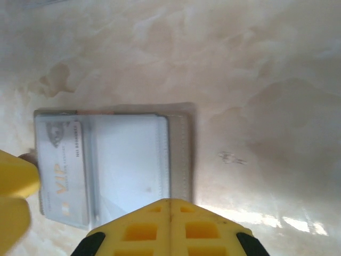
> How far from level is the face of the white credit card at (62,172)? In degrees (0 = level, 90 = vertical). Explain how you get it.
Normal (right, down, forward): (-0.43, 0.09, -0.90)
Up: (-0.42, 0.09, -0.90)
Result: 1 deg
